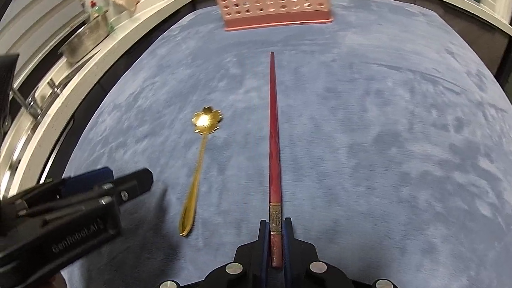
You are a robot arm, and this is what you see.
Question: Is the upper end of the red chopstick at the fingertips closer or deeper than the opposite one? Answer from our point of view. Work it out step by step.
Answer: Ends: upper (272, 52); lower (277, 268)
Axis, lower to upper (right, down, forward): x=0.03, y=-0.78, z=0.63
Result: deeper

